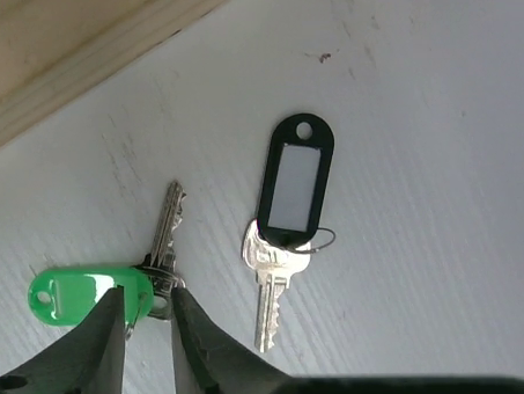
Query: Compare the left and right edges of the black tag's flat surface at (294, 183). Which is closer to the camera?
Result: The left edge
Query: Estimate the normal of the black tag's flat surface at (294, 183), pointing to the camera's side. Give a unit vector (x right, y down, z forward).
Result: [0.18, 0.05, -0.98]
